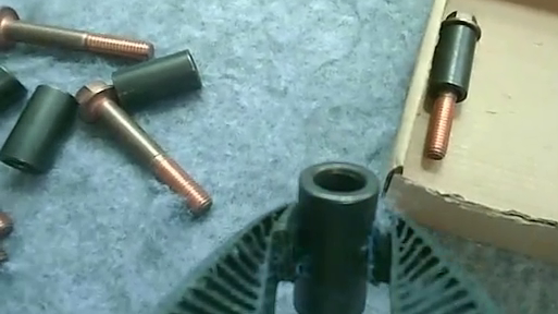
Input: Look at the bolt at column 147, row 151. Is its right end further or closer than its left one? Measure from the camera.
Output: closer
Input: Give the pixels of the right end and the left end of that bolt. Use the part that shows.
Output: column 208, row 209 and column 81, row 88
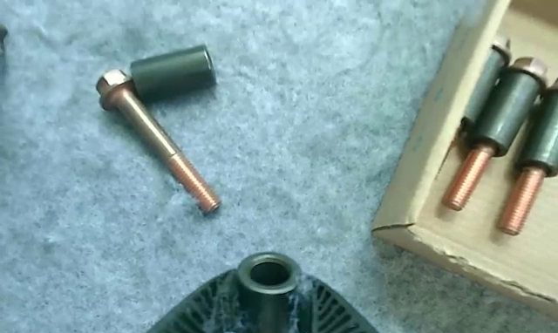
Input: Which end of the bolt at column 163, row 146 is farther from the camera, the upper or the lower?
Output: the upper end
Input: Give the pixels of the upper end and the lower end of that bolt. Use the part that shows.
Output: column 103, row 75 and column 216, row 209
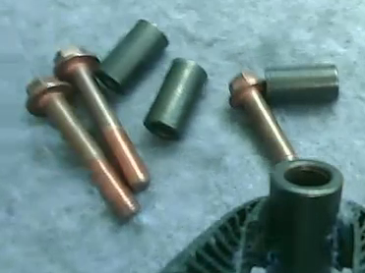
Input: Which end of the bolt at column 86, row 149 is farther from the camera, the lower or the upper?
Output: the upper end
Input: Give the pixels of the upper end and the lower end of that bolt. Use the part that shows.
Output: column 35, row 79 and column 134, row 215
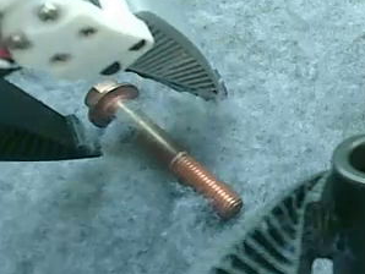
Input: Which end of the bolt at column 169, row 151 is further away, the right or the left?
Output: the left end
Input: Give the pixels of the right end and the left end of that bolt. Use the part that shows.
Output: column 238, row 211 and column 94, row 86
